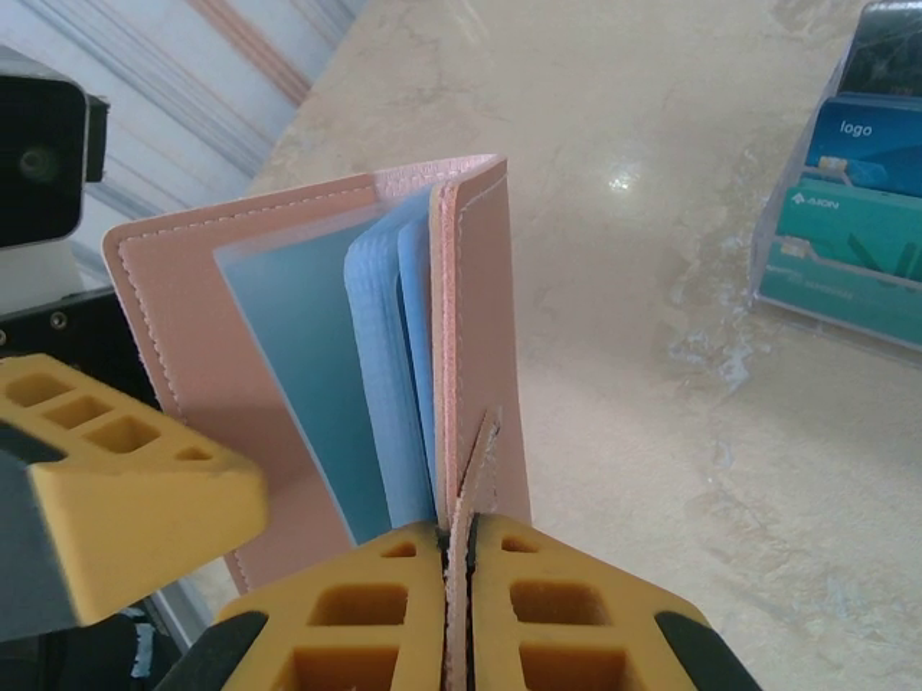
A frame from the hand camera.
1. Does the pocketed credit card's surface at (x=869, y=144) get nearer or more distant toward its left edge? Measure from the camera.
More distant.
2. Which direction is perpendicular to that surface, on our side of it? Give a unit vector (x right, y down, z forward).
[-0.71, 0.29, -0.64]
